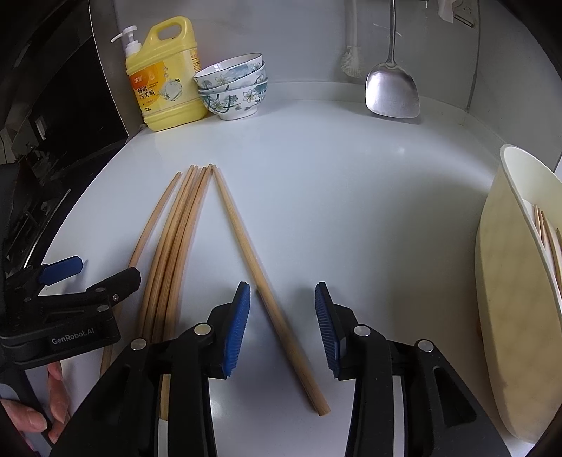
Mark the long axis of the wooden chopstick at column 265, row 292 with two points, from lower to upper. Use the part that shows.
column 326, row 414 and column 214, row 165
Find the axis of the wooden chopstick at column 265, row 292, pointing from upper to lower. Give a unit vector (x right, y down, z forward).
(0.40, 0.69, -0.60)
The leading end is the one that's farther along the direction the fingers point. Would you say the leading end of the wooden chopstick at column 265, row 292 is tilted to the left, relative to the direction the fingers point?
Yes
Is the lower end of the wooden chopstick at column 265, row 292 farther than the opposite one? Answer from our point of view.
No
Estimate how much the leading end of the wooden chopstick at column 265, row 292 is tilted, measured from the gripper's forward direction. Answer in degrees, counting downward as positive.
-37
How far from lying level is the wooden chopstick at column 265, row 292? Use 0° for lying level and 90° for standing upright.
1°
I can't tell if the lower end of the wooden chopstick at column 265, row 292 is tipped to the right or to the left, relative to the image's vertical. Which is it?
To the right
